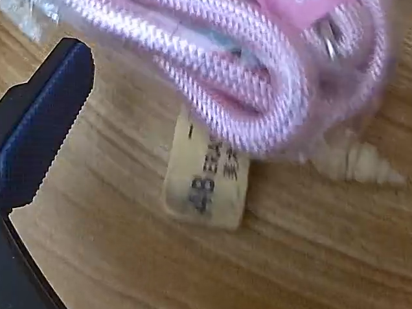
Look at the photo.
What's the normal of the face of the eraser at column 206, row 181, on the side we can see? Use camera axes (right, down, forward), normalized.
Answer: (-0.14, -0.07, -0.99)
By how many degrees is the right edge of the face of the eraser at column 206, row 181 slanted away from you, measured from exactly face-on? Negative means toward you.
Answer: -8
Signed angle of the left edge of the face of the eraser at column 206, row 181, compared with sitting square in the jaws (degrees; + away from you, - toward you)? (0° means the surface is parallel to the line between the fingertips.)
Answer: 2
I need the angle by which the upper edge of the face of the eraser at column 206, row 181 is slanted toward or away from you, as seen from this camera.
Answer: 0°
